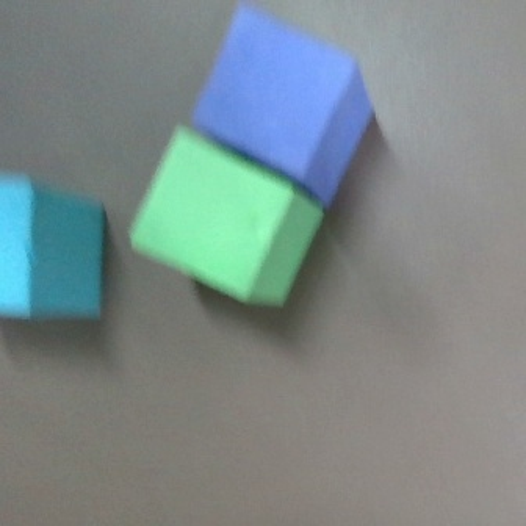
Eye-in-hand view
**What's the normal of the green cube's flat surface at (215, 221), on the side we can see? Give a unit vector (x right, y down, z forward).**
[-0.30, -0.12, -0.95]

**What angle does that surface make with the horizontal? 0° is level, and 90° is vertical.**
1°

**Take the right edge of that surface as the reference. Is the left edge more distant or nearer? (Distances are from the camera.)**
more distant

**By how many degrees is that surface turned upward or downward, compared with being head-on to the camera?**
11° upward

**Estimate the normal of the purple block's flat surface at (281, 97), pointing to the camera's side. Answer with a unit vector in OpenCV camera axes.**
[-0.30, -0.12, -0.95]

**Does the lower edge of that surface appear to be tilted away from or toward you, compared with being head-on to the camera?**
toward me

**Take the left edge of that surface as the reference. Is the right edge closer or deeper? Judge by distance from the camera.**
closer

